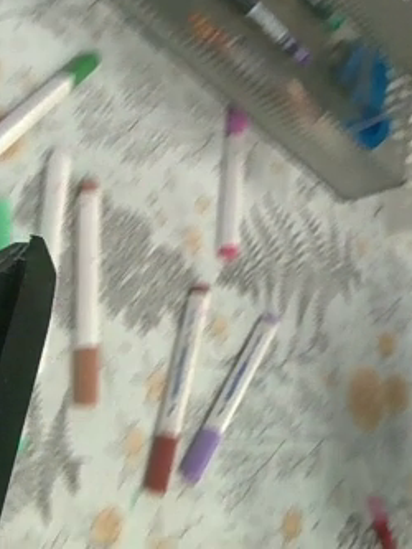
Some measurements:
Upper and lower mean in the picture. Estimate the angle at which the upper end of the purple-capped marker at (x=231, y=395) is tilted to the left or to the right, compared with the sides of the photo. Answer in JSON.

{"direction": "right", "degrees": 28}

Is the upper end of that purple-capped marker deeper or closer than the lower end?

Deeper

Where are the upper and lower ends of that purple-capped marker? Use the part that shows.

(x=273, y=314) and (x=185, y=481)

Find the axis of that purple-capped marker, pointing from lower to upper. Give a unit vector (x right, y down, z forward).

[0.45, -0.68, 0.58]

